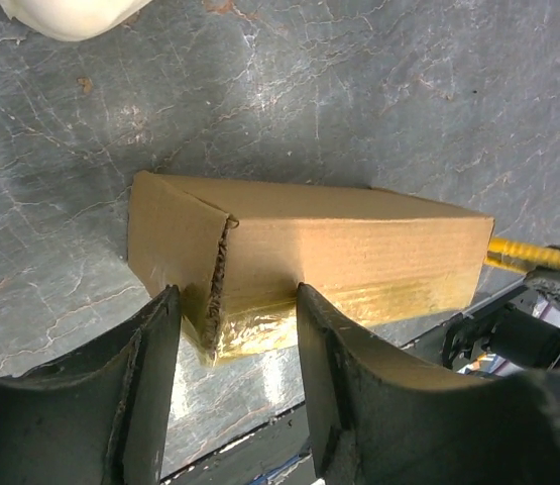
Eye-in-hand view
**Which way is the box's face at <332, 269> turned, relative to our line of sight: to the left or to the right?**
Right

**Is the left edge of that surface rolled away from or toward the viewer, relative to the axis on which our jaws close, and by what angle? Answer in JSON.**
{"direction": "toward", "degrees": 32}

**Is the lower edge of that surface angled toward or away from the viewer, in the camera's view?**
Away

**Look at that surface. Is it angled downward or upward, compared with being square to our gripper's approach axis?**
Up

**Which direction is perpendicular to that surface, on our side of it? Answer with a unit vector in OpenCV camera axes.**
(0.60, 0.23, -0.77)

